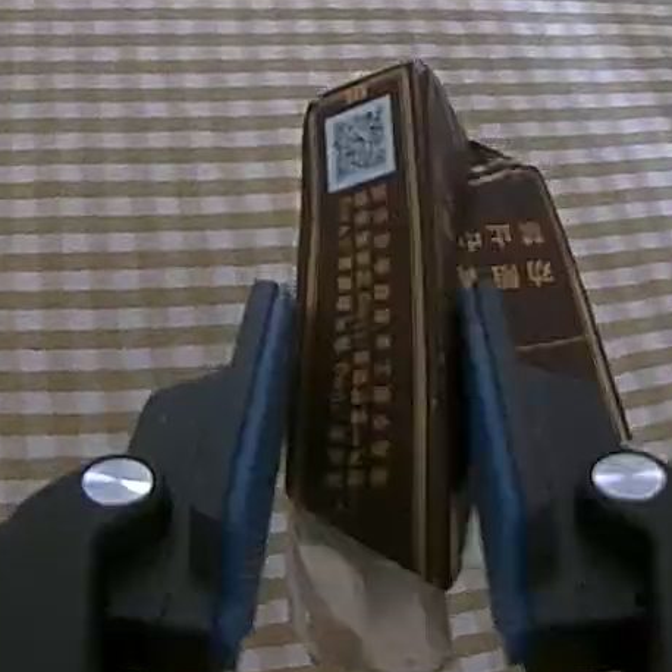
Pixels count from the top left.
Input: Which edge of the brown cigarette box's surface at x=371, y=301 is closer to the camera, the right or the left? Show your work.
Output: Normal (right, down, forward): x=-0.48, y=-0.51, z=-0.72
Result: right
